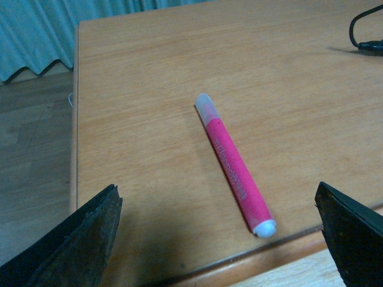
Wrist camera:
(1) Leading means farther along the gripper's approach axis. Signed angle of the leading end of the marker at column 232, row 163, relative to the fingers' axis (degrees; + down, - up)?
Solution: -18
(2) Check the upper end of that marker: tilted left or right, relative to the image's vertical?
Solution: left
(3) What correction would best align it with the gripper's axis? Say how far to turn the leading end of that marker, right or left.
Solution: turn it 16° right
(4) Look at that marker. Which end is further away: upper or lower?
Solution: upper
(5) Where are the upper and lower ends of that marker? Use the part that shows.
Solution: column 199, row 94 and column 267, row 237
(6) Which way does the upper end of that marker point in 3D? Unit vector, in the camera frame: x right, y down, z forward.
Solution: [-0.25, -0.71, 0.65]
